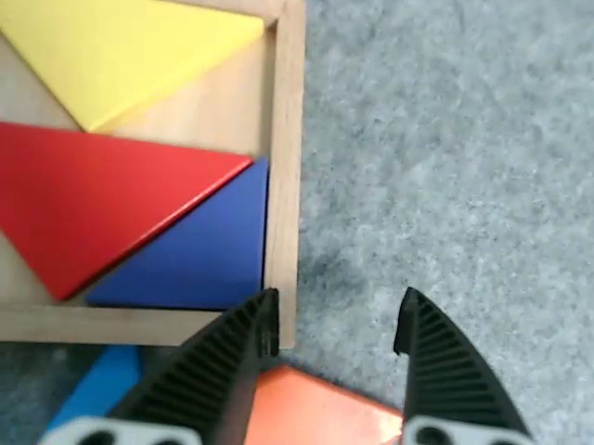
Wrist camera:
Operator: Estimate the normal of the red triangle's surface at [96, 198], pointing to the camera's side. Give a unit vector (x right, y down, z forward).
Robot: (0.16, -0.19, -0.97)
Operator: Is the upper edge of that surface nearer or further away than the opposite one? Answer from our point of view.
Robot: further away
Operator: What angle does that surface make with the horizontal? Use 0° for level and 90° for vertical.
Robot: 1 deg
